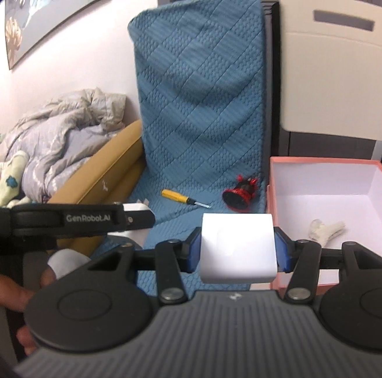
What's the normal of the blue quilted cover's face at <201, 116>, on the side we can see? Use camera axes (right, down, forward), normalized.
(-0.40, 0.48, -0.78)
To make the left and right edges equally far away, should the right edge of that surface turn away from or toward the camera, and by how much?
Turn it away from the camera by 22°
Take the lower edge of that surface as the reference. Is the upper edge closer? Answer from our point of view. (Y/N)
Y
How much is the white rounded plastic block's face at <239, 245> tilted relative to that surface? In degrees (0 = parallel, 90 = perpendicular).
61°
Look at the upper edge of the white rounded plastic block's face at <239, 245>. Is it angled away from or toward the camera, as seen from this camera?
Away
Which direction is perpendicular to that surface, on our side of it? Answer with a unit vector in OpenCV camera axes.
(-0.17, -0.51, -0.85)
